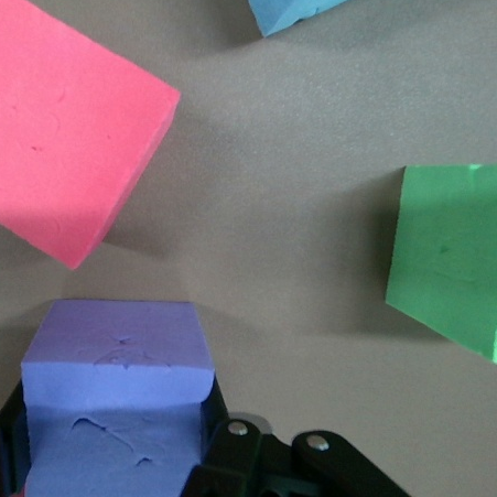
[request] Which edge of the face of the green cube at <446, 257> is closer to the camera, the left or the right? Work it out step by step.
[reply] Normal (right, down, forward): x=-0.98, y=-0.09, z=-0.20
Result: right
